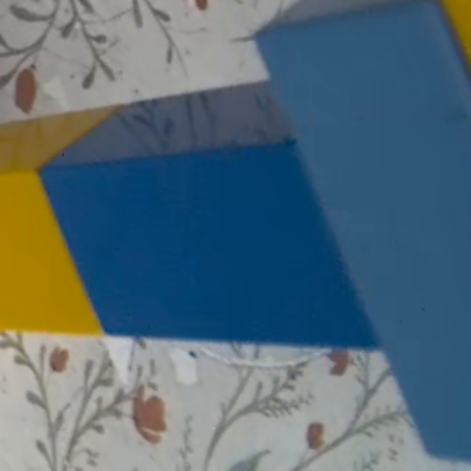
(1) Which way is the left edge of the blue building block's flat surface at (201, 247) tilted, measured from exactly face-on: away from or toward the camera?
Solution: away
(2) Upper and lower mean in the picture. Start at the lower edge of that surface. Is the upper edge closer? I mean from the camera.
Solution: yes
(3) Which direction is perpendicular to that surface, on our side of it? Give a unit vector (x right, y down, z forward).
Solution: [-0.30, 0.46, -0.84]
